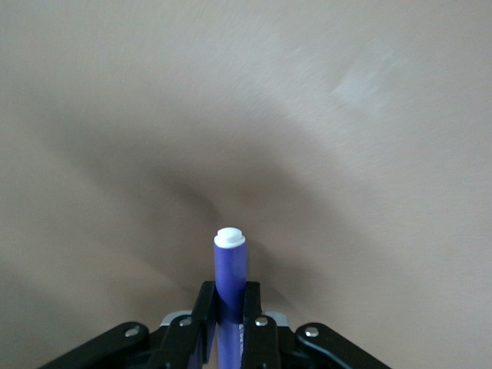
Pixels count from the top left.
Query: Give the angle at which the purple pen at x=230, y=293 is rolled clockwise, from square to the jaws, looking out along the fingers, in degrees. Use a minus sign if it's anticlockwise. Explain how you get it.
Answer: Ends: lower x=229, y=368; upper x=231, y=227
Axis, upper to lower (right, down, forward): x=-0.03, y=0.97, z=0.24
Fingers: x=0.01, y=-0.08, z=1.00
Result: 3
